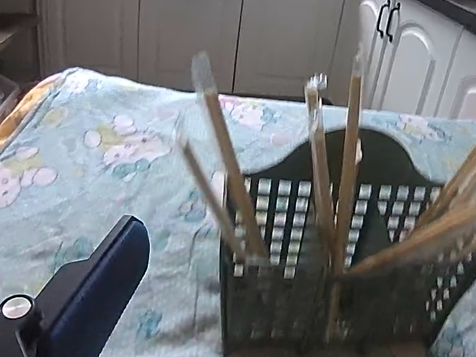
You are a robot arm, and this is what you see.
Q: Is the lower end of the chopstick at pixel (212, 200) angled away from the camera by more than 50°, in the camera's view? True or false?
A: false
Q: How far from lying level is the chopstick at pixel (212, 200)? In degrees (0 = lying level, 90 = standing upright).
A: 65°
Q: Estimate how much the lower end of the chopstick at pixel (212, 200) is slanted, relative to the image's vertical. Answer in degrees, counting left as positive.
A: -28
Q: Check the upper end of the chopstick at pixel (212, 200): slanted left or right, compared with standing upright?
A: left
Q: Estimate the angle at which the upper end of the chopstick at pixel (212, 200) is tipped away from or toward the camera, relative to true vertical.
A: 2° away
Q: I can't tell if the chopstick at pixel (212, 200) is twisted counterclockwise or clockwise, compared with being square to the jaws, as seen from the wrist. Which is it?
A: counterclockwise
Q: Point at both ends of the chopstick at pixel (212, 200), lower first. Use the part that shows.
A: (244, 260) and (181, 139)
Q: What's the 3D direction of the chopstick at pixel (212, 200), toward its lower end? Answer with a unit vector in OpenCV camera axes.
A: x=0.35, y=0.77, z=0.54
